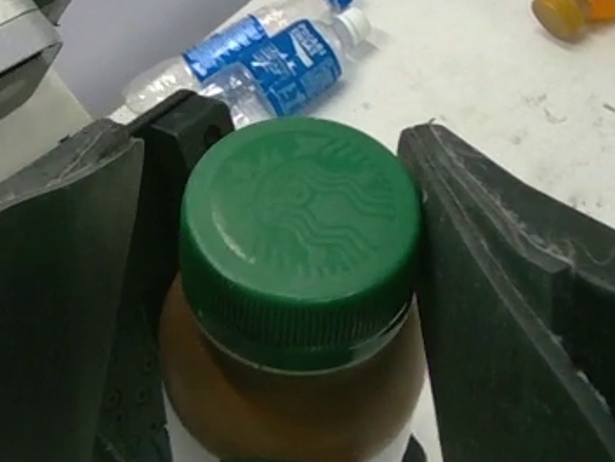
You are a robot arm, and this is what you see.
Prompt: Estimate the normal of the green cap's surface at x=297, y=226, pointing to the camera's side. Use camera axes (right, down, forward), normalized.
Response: (-0.02, -0.56, -0.83)

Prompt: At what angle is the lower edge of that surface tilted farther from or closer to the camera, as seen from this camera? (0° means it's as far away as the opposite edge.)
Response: closer by 34°

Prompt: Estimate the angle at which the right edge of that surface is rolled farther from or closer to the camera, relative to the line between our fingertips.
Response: closer by 3°

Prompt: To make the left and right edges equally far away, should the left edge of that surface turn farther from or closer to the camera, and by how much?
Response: turn it closer to the camera by 2°

